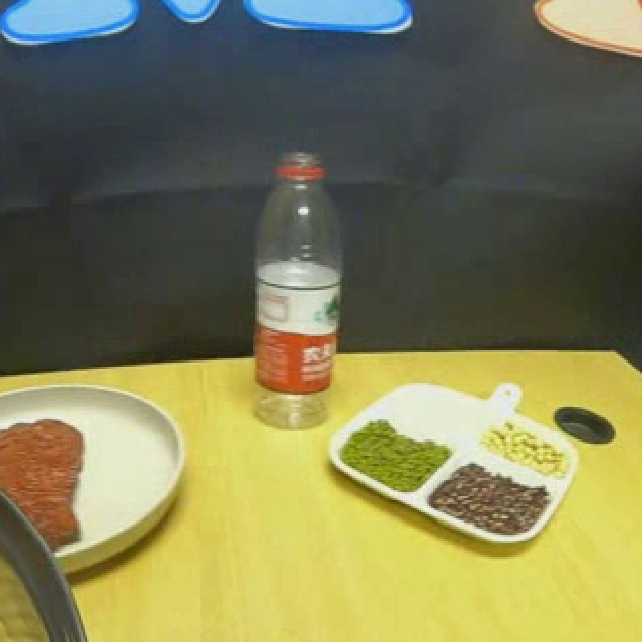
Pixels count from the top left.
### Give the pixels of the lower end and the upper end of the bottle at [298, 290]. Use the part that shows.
[291, 428] and [298, 152]

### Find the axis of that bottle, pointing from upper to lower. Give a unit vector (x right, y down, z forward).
[-0.06, 0.98, 0.19]

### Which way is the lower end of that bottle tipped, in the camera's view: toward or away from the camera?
away

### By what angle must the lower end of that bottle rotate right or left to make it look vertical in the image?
turn it 1 deg right

